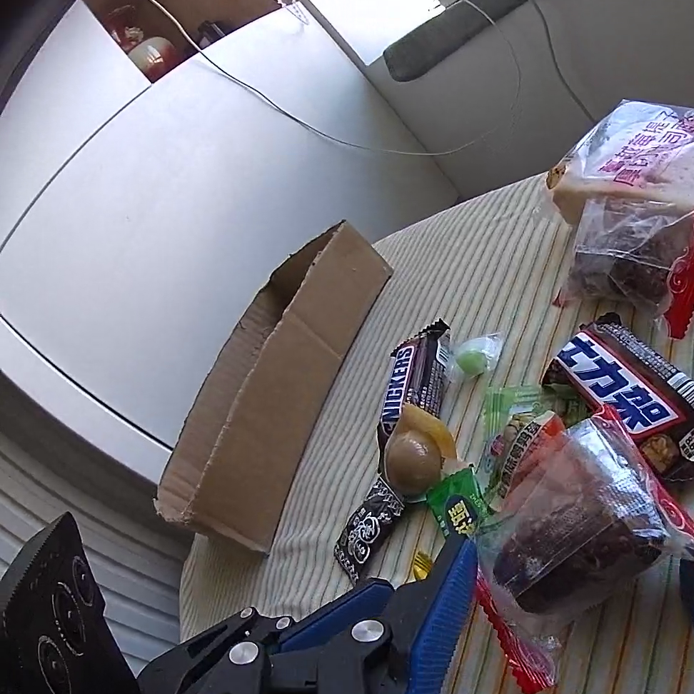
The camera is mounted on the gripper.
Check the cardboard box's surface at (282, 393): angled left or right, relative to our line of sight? right
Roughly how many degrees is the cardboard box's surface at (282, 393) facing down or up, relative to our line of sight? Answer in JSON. {"direction": "up", "degrees": 4}
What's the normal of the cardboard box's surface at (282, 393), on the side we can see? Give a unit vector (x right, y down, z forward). (0.63, -0.12, -0.77)
